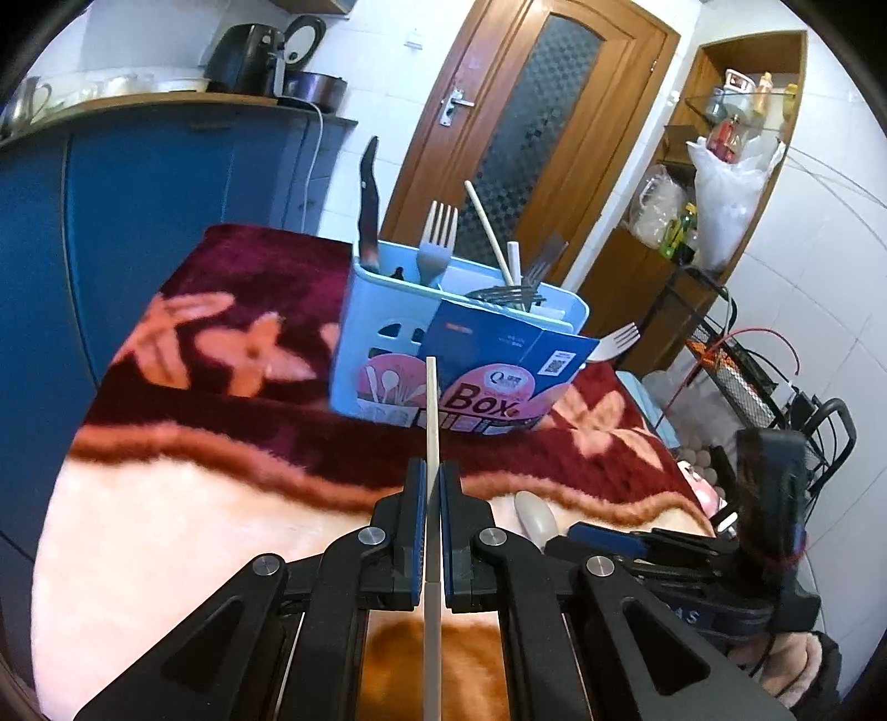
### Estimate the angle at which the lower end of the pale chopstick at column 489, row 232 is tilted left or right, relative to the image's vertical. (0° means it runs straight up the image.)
Right by 23 degrees.

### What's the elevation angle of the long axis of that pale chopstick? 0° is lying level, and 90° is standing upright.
41 degrees.

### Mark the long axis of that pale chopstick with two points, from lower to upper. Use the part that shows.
column 510, row 285 and column 466, row 180

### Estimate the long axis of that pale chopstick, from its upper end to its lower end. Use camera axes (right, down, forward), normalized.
(0.37, 0.91, 0.18)

